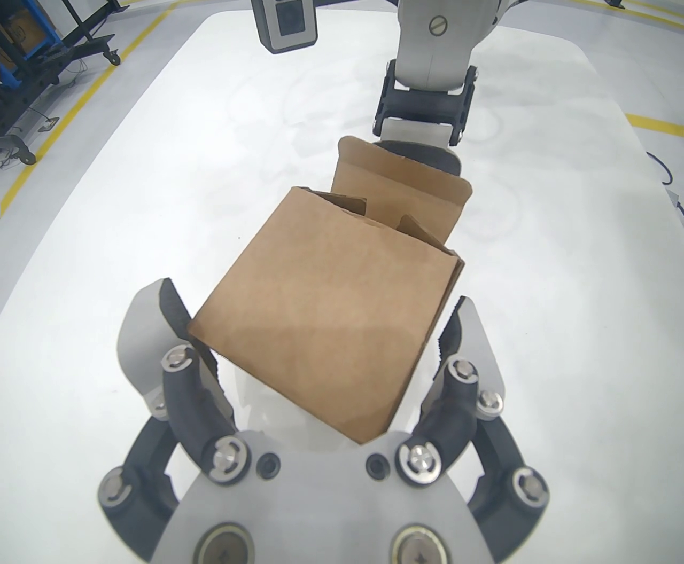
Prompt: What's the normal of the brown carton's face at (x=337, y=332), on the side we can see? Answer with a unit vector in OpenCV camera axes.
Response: (0.12, -0.32, -0.94)

